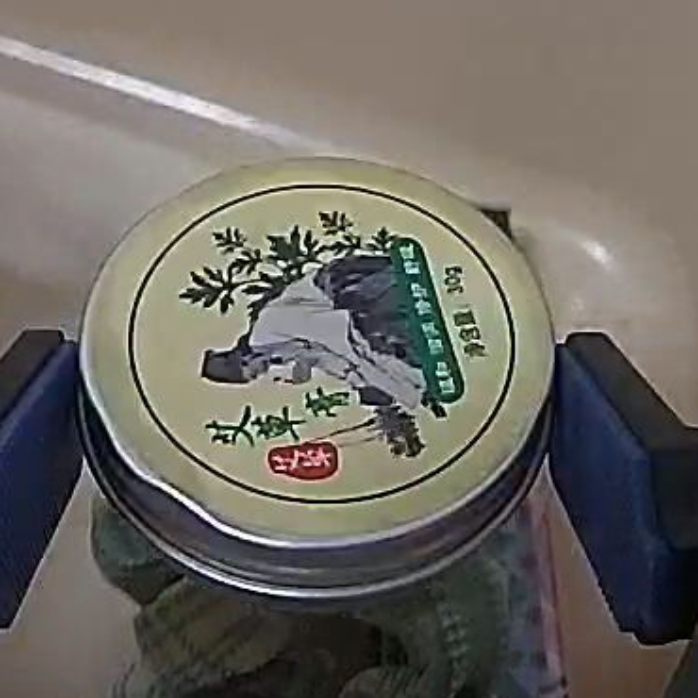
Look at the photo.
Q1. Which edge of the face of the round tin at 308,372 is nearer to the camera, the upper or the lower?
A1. The lower edge

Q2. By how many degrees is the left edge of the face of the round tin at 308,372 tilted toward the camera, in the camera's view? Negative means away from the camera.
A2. 0

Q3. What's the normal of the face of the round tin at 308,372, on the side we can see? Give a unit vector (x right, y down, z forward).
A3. x=0.03, y=-0.54, z=-0.84

